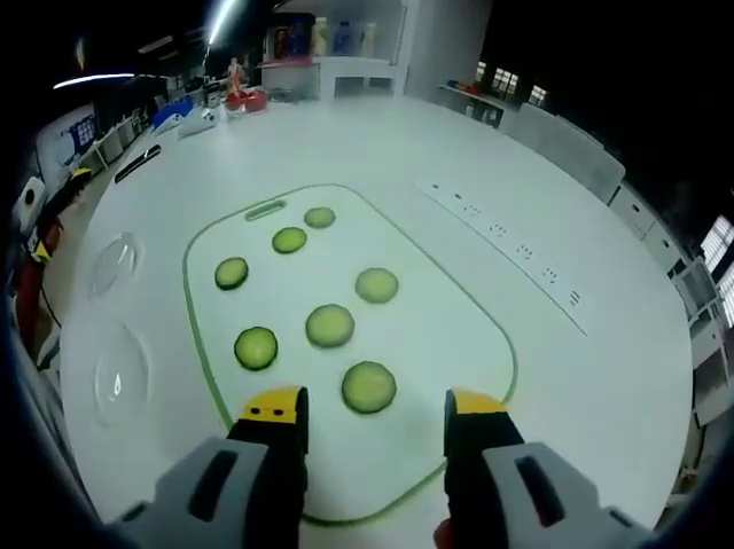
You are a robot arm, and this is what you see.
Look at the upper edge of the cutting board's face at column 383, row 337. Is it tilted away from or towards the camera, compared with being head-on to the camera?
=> Away from the camera.
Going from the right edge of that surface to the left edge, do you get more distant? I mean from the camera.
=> No.
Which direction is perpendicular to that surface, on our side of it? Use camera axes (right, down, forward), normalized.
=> (0.08, -0.62, -0.78)
